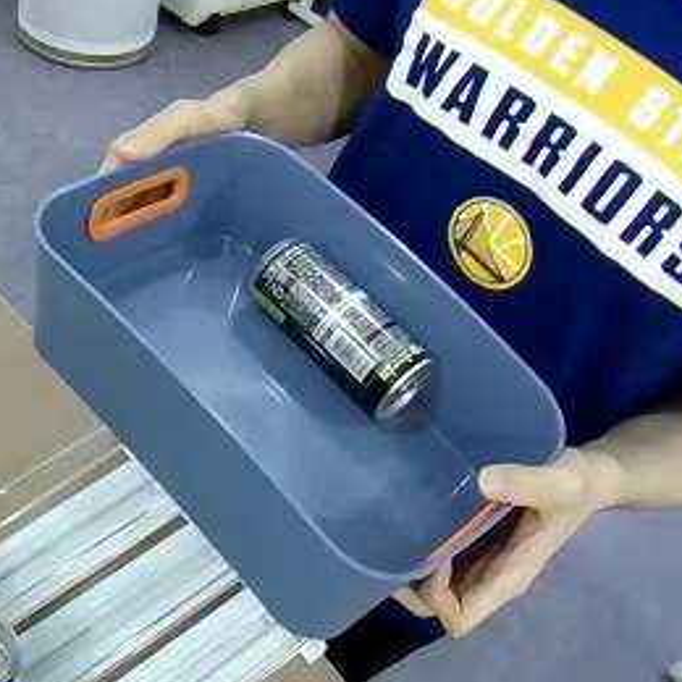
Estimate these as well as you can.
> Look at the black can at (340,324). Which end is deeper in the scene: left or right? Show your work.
Ends: left (265,254); right (412,397)
Axis, right to left (right, down, forward): [-0.69, -0.67, 0.29]
Result: Left.
